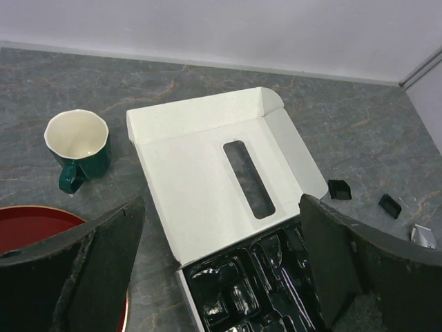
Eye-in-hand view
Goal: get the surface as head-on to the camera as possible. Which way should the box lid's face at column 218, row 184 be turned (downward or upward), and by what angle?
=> Turn it 21 degrees down
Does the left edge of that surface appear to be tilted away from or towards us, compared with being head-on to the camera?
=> Towards
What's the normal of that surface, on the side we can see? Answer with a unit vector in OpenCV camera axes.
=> [0.28, -0.41, -0.87]
